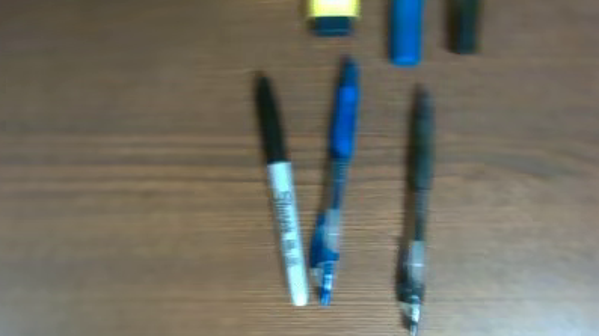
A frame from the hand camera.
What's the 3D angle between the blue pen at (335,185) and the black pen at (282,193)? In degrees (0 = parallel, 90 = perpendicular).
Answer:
18 degrees
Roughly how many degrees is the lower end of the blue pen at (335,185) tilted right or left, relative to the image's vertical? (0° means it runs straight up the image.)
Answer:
left by 8 degrees
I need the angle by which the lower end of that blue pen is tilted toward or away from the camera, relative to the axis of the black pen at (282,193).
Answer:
away from the camera by 2 degrees
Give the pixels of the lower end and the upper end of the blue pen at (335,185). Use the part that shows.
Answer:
(318,304) and (354,58)
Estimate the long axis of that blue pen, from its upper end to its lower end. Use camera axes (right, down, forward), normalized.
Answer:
x=-0.13, y=0.99, z=-0.02
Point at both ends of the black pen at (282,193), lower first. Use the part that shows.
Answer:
(301,305) and (263,75)
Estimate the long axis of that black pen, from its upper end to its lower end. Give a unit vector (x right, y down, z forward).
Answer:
x=0.17, y=0.98, z=-0.08
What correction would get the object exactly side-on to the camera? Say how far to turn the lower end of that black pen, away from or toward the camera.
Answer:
turn it away from the camera by 2 degrees
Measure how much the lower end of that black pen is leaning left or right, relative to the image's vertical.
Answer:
right by 10 degrees
